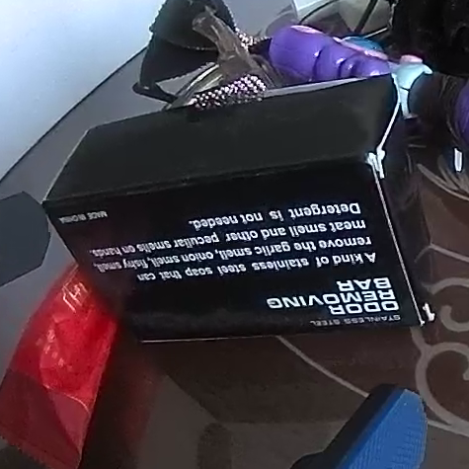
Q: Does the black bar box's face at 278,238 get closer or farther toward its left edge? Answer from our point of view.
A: Farther
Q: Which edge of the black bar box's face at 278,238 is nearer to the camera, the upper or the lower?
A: The upper edge
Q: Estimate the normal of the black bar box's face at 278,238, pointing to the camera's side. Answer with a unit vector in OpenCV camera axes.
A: [-0.29, 0.69, -0.66]
